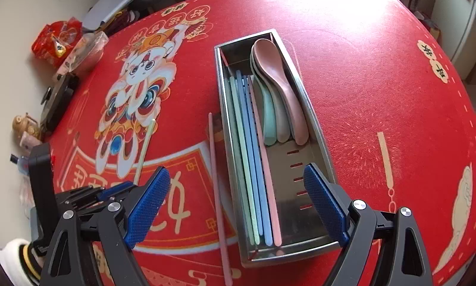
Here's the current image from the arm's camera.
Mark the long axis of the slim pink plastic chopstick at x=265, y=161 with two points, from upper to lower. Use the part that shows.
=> x=248, y=76 and x=278, y=246
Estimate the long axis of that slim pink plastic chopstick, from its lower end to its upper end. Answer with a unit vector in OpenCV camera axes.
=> (-0.11, -0.91, 0.40)
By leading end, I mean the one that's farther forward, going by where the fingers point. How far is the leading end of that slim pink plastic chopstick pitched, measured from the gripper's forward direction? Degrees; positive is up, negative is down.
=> 44
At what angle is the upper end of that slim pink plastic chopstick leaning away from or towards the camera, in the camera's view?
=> 21 degrees away
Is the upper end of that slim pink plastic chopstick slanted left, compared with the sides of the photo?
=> Yes
